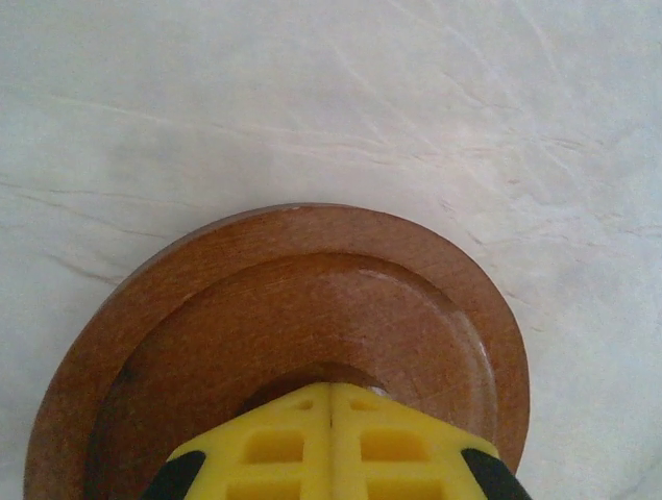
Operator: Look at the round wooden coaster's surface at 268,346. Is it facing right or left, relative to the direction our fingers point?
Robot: Right
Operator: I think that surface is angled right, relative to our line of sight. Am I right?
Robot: Yes
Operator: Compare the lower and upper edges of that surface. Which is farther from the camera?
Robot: Lower
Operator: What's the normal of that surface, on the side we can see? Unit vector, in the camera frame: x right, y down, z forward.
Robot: [0.27, 0.21, -0.94]
